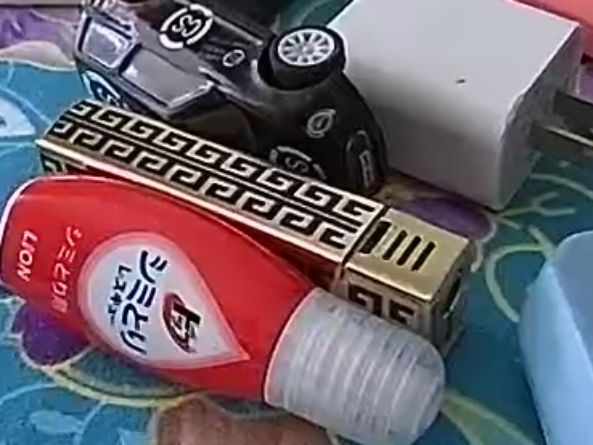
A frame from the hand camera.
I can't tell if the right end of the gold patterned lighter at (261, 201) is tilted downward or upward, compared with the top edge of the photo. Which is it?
downward
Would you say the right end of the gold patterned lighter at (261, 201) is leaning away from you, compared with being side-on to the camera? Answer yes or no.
no
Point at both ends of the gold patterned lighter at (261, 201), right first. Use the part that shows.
(468, 297) and (51, 111)
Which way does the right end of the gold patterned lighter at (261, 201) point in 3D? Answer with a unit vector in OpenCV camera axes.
(0.83, 0.38, -0.41)
